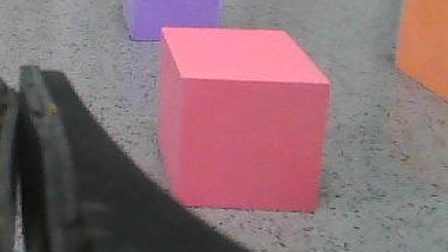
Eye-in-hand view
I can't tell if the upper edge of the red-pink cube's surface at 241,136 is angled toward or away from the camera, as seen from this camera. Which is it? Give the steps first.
Normal (right, down, forward): x=0.15, y=0.49, z=-0.86
Result: Toward the camera

